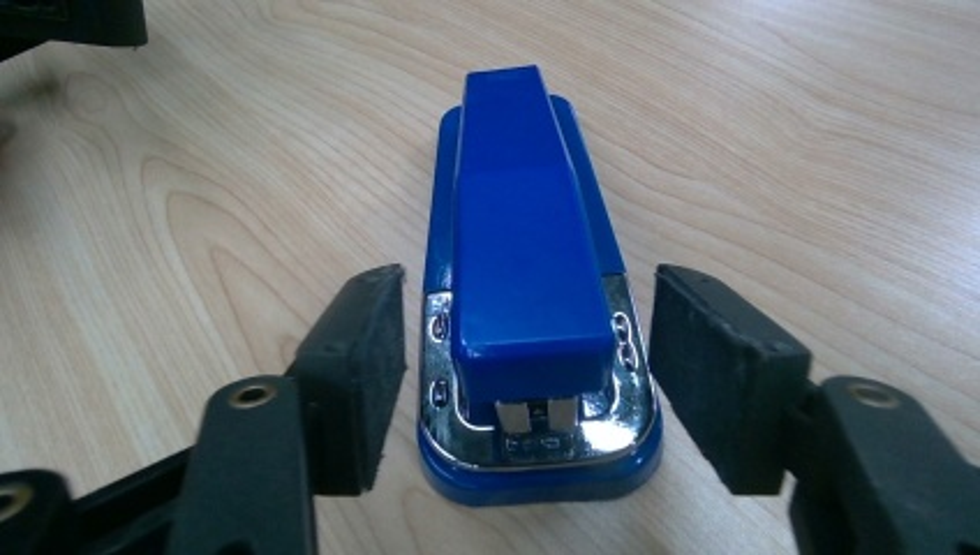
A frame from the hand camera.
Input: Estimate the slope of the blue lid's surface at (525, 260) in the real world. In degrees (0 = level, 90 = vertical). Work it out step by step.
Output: Normal (right, down, forward): x=-0.11, y=-0.62, z=-0.78
Up: x=-0.10, y=-0.56, z=-0.82
Result: 4 degrees
